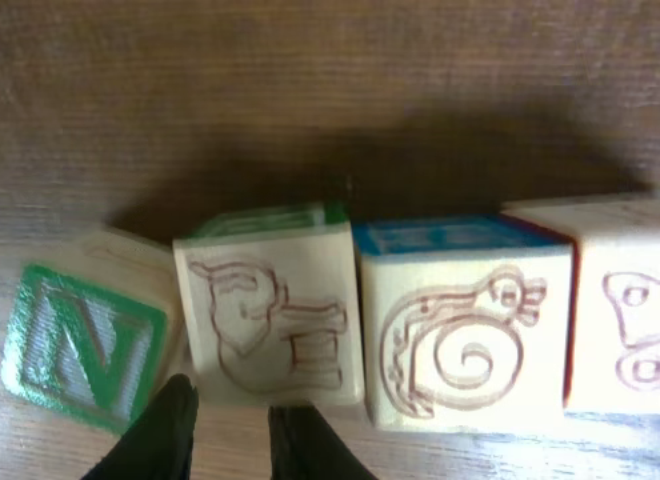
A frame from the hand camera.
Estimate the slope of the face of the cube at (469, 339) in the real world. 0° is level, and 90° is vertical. 4 degrees
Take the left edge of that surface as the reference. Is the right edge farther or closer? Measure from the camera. farther
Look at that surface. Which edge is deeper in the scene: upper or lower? lower
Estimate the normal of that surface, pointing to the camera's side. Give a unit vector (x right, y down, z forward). x=0.12, y=0.21, z=-0.97
